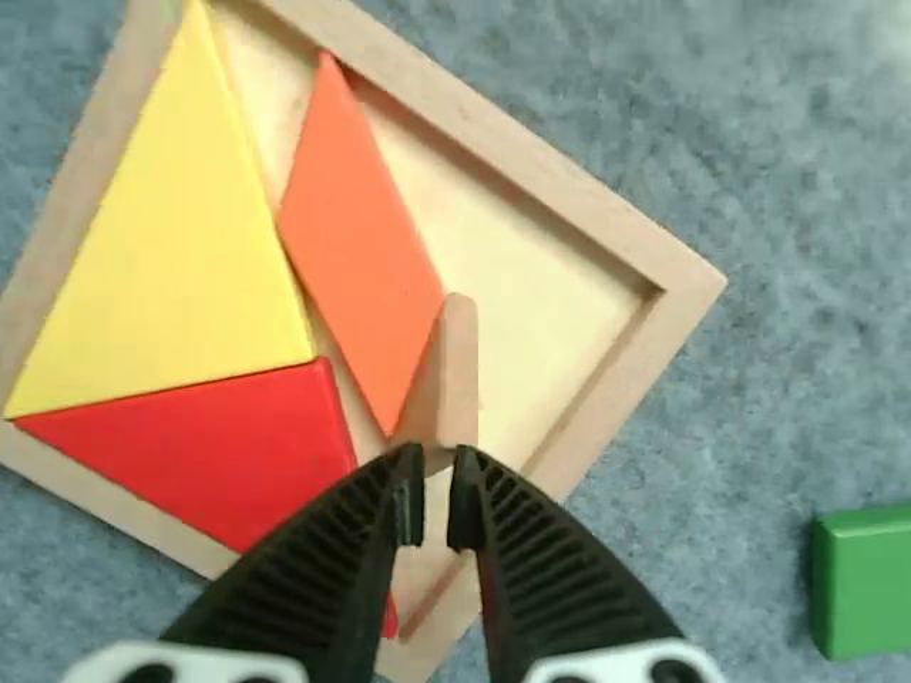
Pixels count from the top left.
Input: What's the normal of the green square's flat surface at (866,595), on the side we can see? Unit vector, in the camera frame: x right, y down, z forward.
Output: [-0.01, 0.20, -0.98]
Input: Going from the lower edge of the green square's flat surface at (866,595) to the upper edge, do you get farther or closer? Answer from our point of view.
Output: closer
